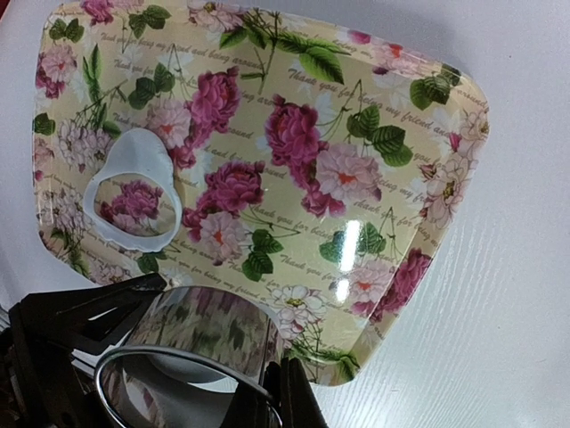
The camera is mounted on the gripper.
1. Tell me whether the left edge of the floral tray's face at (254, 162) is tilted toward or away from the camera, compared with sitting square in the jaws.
Away from the camera.
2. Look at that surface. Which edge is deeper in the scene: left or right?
The left edge.
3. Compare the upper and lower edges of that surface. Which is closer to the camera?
The upper edge.
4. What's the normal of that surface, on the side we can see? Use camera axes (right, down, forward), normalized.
x=-0.23, y=0.33, z=-0.92
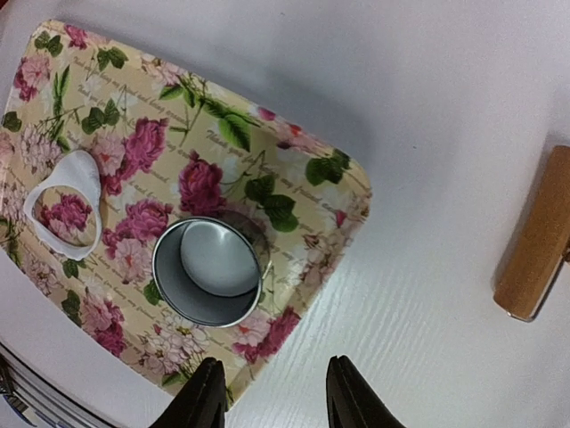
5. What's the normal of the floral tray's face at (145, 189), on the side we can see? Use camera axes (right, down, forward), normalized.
x=-0.14, y=0.18, z=-0.97
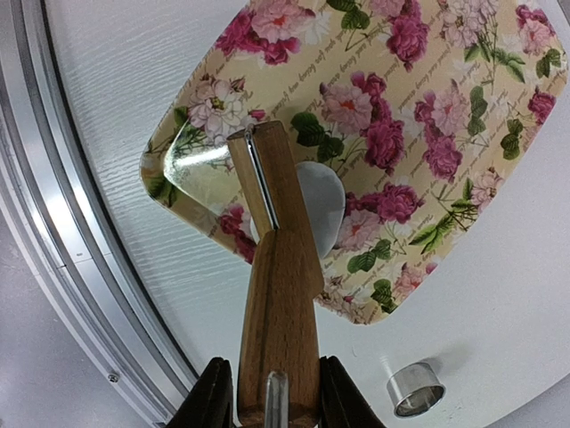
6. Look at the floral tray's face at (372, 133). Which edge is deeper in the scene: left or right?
The right edge.
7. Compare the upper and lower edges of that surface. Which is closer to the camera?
The upper edge.
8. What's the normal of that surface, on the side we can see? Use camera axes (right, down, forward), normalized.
x=0.09, y=0.38, z=-0.92
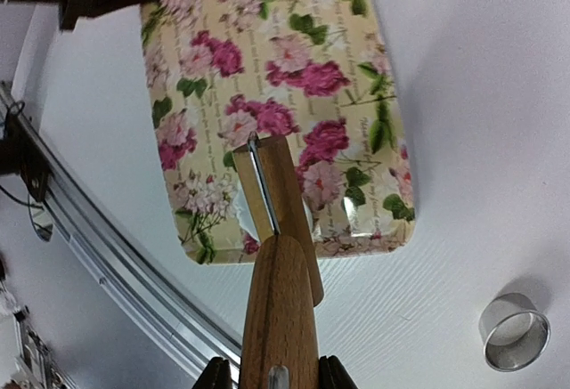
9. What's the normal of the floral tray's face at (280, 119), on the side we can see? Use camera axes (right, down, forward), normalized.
x=-0.33, y=0.17, z=-0.93
